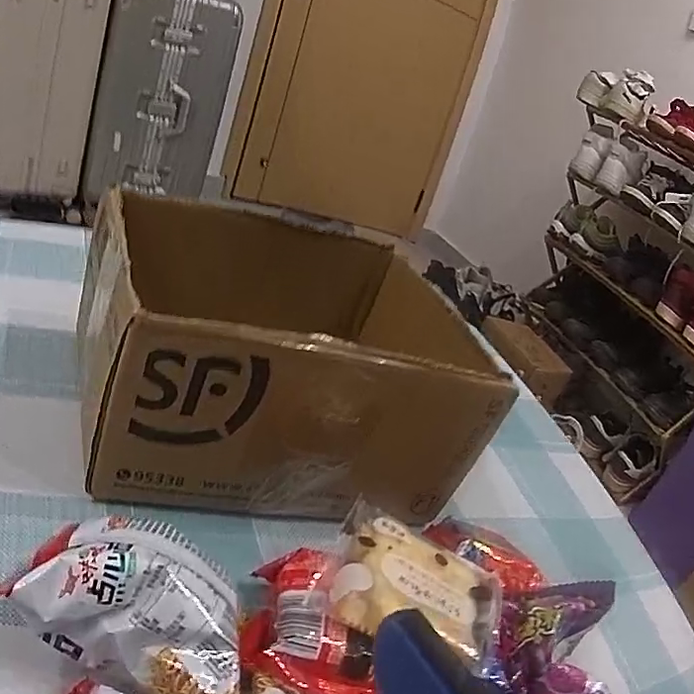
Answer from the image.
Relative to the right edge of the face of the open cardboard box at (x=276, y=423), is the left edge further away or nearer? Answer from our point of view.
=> nearer
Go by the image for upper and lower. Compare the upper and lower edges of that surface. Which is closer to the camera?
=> upper
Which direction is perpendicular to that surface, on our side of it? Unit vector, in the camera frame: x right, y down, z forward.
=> [0.32, 0.52, -0.79]
